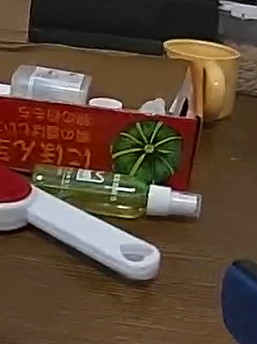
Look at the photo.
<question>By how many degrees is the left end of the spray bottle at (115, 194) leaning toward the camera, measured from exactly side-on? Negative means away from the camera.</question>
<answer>1</answer>
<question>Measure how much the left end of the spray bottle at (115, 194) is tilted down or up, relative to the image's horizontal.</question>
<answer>11 degrees up</answer>
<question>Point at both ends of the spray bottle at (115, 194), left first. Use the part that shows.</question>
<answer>(31, 176) and (200, 210)</answer>
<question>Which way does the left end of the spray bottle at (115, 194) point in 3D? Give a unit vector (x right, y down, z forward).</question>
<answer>(-0.98, -0.20, -0.04)</answer>
